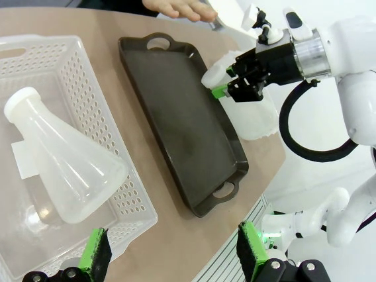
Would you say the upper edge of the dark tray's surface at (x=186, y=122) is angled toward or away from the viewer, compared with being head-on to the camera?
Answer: away
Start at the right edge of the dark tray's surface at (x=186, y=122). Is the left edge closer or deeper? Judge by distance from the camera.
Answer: closer
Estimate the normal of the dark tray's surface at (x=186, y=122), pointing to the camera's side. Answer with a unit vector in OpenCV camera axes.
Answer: [0.73, -0.30, -0.61]
